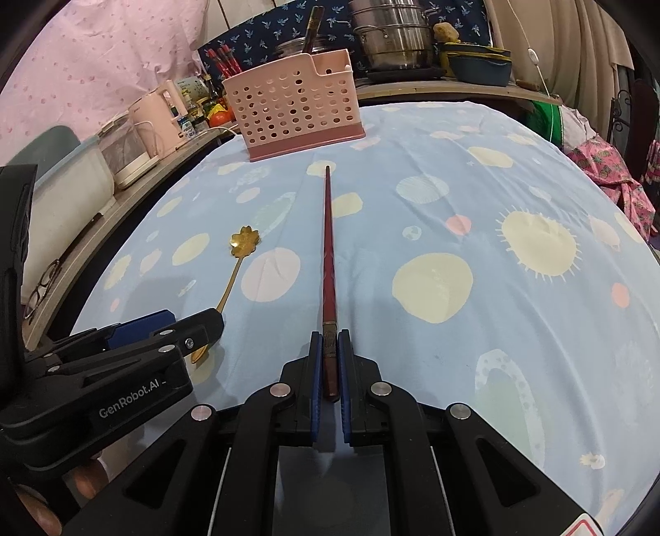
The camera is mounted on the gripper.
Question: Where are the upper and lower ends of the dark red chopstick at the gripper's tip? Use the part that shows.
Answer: 327,166 and 331,401

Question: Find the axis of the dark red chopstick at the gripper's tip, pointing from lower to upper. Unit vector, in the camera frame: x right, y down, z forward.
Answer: [-0.01, -0.69, 0.72]

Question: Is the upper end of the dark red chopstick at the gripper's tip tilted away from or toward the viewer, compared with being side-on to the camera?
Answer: Away from the viewer.

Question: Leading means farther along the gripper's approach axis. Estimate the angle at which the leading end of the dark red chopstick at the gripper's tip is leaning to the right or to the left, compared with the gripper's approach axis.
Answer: To the left by 1°.

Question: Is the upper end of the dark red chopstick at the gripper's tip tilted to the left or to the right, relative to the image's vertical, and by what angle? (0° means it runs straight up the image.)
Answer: To the left by 1°.

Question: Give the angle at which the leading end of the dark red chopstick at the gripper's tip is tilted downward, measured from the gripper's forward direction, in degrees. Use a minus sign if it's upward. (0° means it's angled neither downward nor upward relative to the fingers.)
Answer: -31

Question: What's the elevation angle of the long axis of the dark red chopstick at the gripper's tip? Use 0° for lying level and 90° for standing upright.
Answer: 2°.

